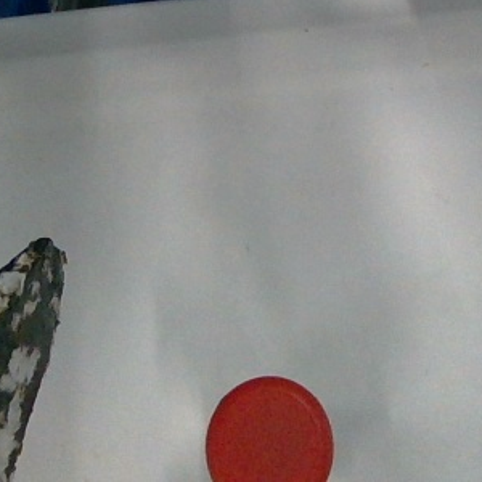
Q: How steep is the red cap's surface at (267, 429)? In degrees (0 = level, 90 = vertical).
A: 4°
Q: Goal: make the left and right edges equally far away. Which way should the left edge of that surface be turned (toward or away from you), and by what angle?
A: Turn it toward me by 1°
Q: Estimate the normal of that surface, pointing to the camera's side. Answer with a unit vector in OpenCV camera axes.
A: (-0.05, -0.32, -0.95)
